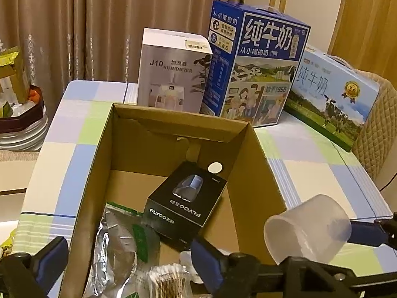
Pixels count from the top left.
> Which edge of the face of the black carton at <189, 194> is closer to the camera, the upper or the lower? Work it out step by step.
Normal (right, down, forward): [0.29, -0.84, -0.47]
Result: lower
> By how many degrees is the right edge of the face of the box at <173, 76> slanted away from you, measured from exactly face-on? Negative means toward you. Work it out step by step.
Normal (right, down, forward): [0.12, 0.62, -0.78]
Result: 4
